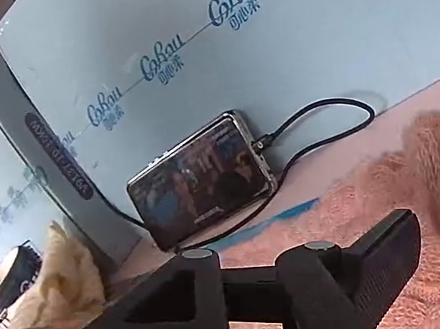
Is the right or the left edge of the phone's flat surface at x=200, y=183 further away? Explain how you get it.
Normal (right, down, forward): x=-0.55, y=0.28, z=-0.79
Result: left
